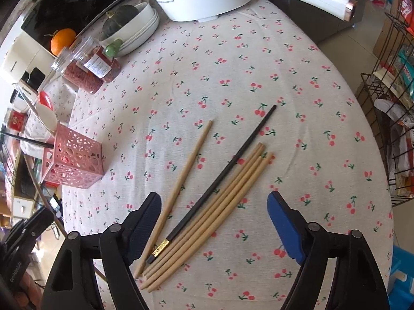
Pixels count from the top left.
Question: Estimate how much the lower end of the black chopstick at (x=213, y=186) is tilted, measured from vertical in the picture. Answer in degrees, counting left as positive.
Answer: 39

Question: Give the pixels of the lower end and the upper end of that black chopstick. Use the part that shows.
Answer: (x=147, y=263) and (x=276, y=104)

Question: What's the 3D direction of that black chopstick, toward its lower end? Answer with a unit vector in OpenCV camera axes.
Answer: x=-0.62, y=0.78, z=-0.02

